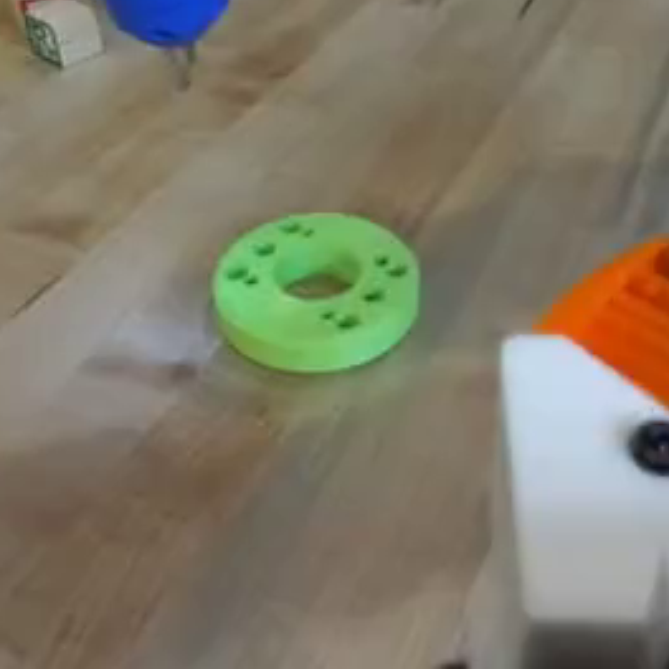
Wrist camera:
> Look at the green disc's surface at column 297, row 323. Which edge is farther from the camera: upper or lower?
Upper
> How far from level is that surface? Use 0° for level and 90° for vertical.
1°
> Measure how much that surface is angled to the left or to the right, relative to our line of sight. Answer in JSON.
{"direction": "left", "degrees": 6}
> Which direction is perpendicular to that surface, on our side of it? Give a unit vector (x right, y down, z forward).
[-0.05, -0.71, -0.71]
